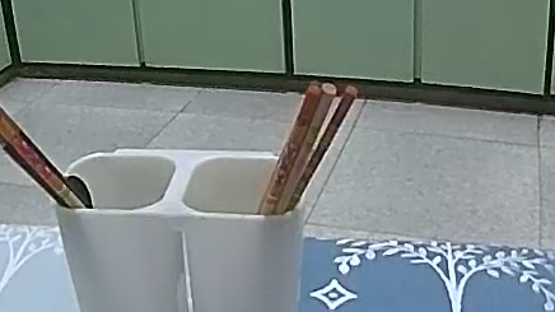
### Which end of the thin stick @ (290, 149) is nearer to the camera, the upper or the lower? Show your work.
Ends: upper (318, 83); lower (262, 215)
Axis, lower to upper (right, down, forward): (0.26, -0.63, -0.73)
Result: The upper end.

